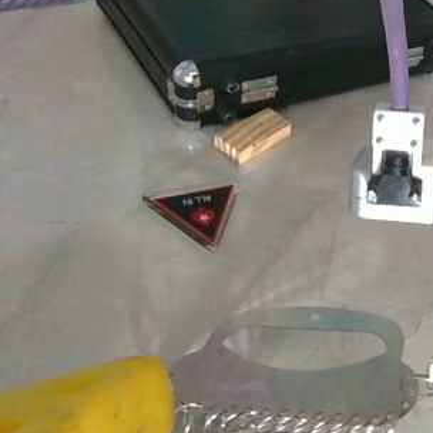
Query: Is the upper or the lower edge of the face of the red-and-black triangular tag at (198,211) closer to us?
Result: lower
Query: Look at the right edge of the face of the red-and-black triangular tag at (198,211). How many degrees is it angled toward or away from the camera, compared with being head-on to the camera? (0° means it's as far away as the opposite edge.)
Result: 0 degrees
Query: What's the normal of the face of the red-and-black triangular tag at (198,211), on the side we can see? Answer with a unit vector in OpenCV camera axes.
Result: [0.02, -0.67, -0.75]
